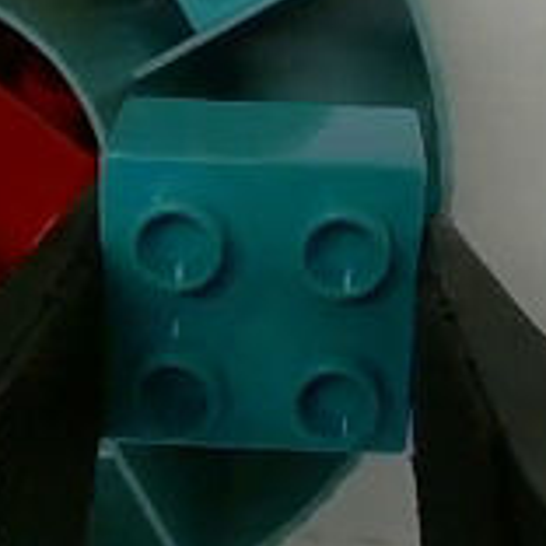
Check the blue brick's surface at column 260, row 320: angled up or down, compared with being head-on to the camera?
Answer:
Down
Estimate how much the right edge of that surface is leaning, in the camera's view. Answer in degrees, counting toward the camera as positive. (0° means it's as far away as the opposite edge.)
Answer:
4
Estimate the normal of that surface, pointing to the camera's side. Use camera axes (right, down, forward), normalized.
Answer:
x=-0.05, y=0.35, z=-0.94
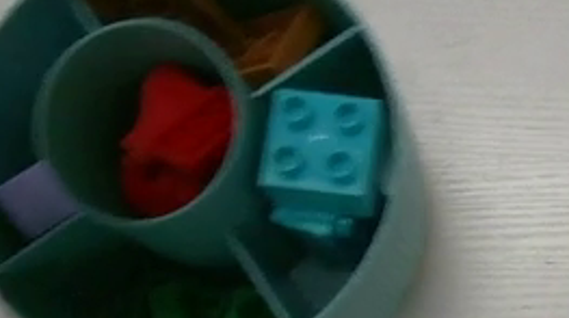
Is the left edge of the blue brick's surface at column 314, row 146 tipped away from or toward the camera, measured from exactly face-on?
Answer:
Away
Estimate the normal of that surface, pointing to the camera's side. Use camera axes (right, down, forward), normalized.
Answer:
x=-0.25, y=-0.39, z=-0.88
